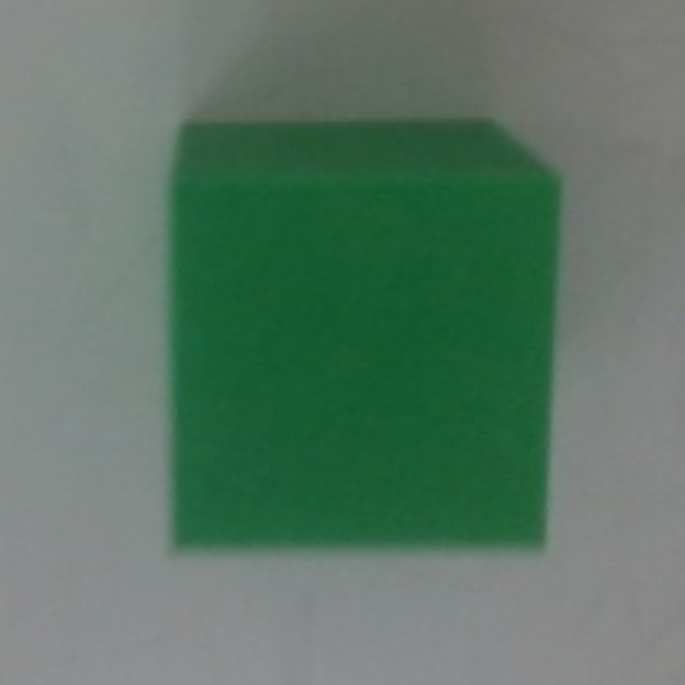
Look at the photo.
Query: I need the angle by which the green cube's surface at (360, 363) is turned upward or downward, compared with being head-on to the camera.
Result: 14 deg downward
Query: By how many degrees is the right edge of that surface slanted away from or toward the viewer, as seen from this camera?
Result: 6 deg away from the viewer
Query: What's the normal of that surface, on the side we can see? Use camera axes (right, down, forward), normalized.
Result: [0.08, 0.23, -0.97]
